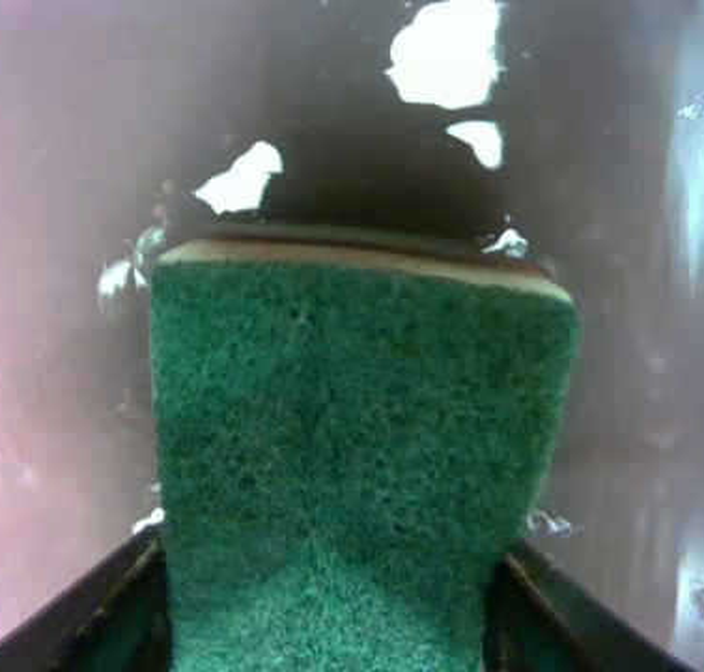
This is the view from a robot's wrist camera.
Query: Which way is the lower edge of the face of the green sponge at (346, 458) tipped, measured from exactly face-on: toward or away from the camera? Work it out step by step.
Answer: Normal (right, down, forward): [-0.02, 0.26, -0.96]
Result: away
